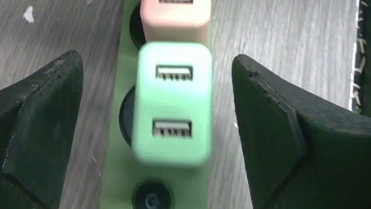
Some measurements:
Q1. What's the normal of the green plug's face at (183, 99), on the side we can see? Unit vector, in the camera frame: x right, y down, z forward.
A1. x=-0.01, y=-0.13, z=-0.99

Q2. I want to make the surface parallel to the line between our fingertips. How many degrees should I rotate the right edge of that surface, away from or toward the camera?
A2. Turn it away from the camera by 4 deg.

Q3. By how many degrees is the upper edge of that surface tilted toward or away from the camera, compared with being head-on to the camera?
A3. Away by 8 deg.

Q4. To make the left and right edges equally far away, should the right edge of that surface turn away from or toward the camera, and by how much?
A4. Turn it away from the camera by 1 deg.

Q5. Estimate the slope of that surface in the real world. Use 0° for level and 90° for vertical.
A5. 3 deg.

